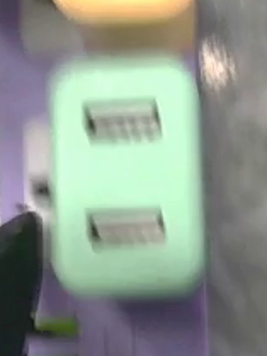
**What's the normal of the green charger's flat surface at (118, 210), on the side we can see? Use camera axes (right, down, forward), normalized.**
[-0.16, -0.02, -0.99]

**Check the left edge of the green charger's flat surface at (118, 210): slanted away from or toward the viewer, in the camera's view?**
away

